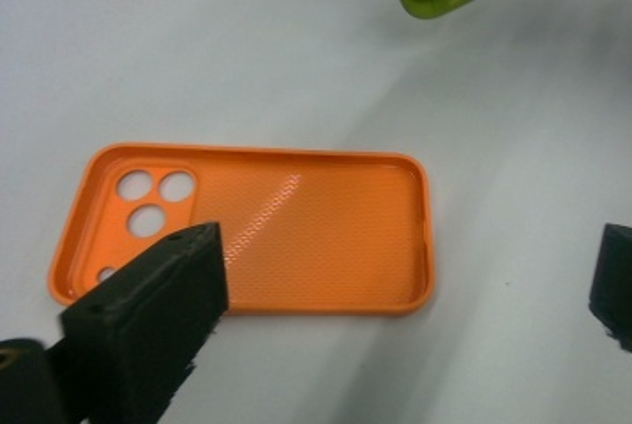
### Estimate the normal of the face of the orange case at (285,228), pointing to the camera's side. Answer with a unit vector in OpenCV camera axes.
(-0.08, -0.41, -0.91)

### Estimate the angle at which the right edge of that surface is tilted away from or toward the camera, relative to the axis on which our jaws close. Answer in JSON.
{"direction": "away", "degrees": 3}

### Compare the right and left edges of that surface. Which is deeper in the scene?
Left

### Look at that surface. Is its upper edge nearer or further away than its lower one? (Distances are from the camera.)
Further away

